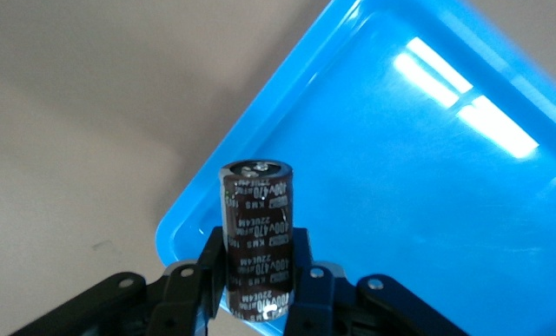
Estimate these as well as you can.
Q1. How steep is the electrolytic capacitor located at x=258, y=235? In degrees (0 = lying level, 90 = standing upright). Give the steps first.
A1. Ends: upper x=256, y=160; lower x=260, y=321
Axis, lower to upper (right, down, forward): (-0.02, -0.97, -0.23)
Up: (-0.10, 0.38, -0.92)
Result: 9 deg

